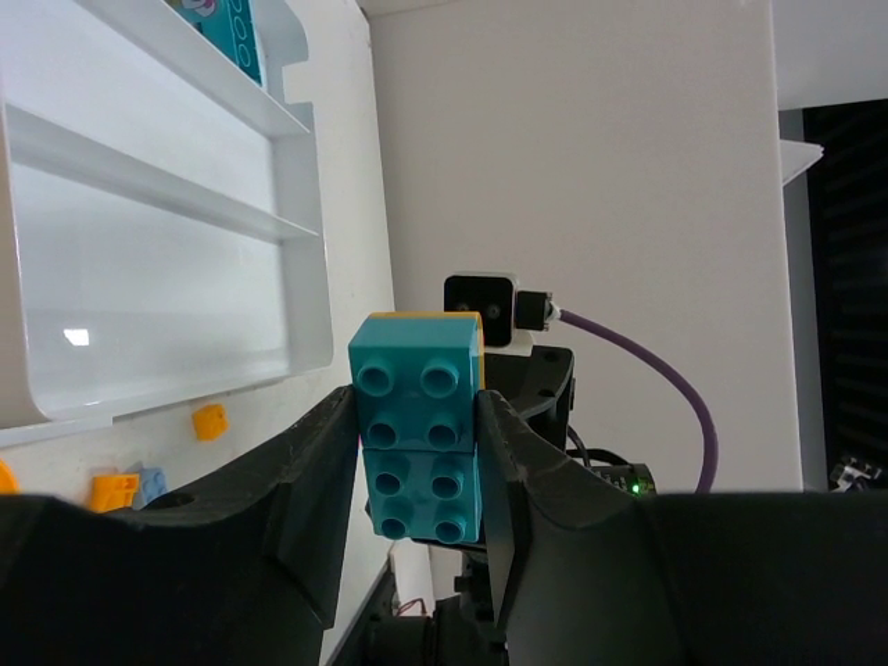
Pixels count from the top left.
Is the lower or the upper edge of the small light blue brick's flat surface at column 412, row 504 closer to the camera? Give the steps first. Normal (right, down, forward): [-0.09, 0.38, -0.92]
Result: the upper edge
